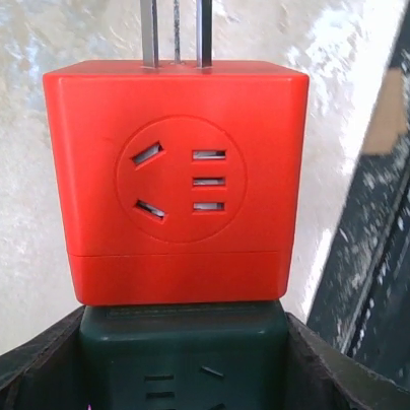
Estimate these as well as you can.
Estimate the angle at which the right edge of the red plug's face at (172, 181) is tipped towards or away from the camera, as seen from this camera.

away from the camera by 1 deg

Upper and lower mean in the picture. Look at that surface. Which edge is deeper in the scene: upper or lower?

the lower edge

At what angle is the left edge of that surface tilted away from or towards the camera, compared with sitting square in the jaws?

towards the camera by 5 deg

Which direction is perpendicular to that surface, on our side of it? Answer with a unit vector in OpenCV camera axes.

[0.08, 0.34, -0.94]

